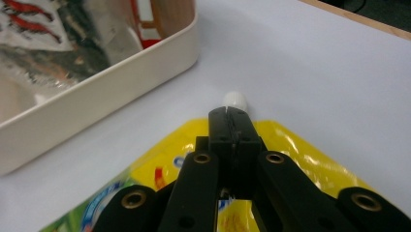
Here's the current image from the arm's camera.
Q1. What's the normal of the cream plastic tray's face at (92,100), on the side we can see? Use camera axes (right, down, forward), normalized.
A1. (0.60, 0.71, -0.38)

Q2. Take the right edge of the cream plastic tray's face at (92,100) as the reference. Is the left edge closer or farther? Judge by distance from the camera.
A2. Closer.

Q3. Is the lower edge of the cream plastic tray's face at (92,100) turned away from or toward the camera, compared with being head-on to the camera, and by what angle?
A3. 45° away.

